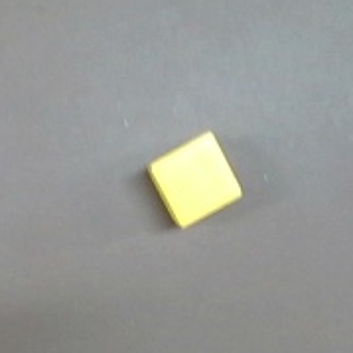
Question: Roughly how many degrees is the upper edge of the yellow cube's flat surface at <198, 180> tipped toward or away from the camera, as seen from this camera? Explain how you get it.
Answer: Normal (right, down, forward): x=0.04, y=0.02, z=-1.00
Result: 1 degree toward

